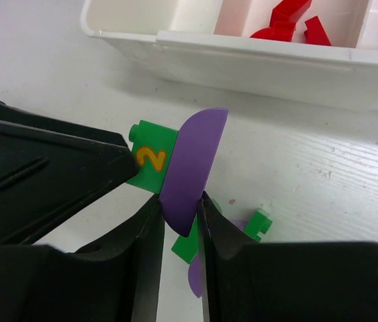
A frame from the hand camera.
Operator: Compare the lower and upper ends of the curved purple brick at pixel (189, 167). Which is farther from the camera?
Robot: Lower.
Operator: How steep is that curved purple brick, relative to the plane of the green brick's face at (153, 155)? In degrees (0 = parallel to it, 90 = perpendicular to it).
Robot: 1°.
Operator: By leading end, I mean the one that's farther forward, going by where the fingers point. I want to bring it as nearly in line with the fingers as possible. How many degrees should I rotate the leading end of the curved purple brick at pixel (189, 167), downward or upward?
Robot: Turn it 48° down.
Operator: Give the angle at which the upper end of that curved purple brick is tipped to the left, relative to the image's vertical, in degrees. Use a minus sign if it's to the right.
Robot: -18
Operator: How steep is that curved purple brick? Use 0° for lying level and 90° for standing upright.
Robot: 6°.
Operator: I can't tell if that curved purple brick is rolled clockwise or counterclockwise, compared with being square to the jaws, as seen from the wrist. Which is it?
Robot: CW.
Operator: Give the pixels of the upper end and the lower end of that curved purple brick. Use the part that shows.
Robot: (210, 104) and (168, 231)
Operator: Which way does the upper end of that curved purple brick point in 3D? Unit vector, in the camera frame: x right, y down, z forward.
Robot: (0.31, -0.94, -0.13)
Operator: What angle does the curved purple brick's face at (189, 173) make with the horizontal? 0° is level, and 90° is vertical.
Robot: 23°.
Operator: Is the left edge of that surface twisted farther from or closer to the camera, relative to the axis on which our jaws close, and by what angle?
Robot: 2° farther.
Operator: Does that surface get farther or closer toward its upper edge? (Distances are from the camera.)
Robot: Closer.
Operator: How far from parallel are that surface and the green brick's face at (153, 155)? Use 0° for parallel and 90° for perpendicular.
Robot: 6°.
